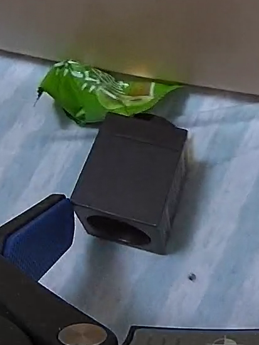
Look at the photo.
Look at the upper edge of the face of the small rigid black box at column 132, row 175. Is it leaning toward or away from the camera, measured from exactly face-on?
away
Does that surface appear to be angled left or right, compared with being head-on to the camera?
left
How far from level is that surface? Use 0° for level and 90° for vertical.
8°
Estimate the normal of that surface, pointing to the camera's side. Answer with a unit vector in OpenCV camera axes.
(-0.17, -0.29, -0.94)
